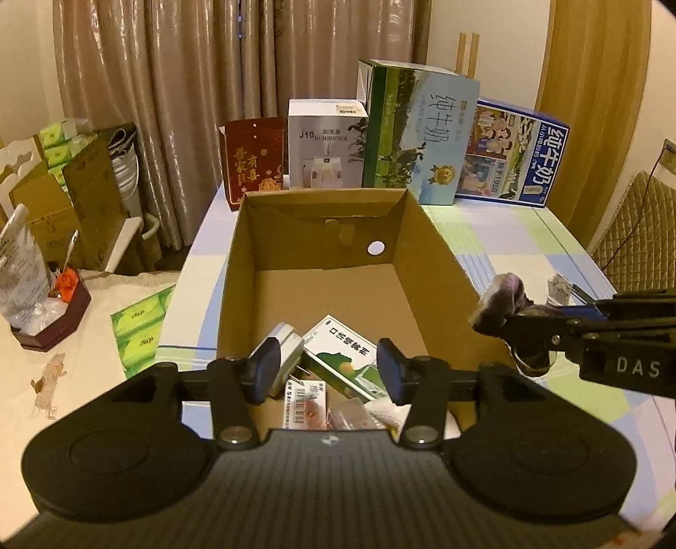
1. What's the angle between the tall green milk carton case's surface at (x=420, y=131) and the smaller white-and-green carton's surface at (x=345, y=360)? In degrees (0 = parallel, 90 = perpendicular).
89 degrees
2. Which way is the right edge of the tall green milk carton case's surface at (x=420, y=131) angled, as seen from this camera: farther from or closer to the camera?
Farther from the camera
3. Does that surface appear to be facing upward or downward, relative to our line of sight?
Downward
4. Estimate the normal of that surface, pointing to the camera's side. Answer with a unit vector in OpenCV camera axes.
[0.14, 0.70, -0.70]
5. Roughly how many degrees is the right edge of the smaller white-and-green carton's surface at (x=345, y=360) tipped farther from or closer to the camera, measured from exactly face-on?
Farther from the camera by 6 degrees
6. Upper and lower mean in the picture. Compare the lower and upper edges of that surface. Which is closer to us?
The lower edge
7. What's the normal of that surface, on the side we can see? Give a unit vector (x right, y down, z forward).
[0.07, -0.73, -0.68]
